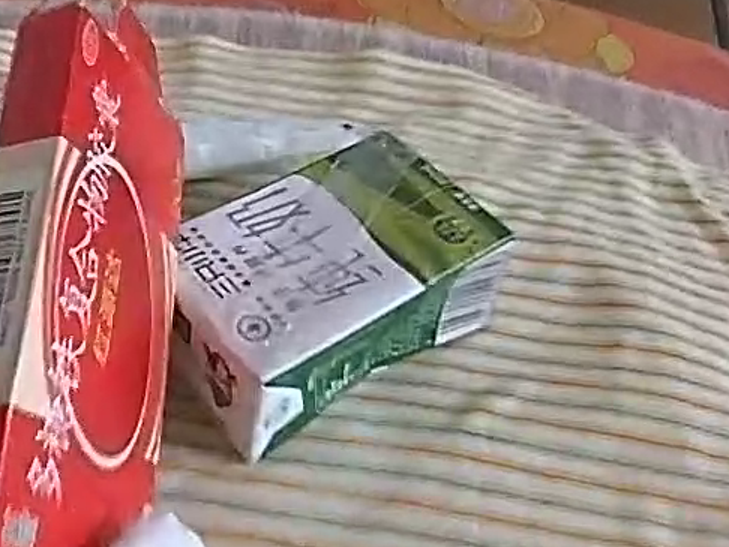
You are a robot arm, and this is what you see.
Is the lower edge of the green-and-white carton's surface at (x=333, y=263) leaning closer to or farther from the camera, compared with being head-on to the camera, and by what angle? 46° closer
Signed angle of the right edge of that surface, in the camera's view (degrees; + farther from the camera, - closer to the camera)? 8
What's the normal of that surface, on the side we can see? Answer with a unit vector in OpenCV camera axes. x=0.12, y=-0.70, z=-0.70
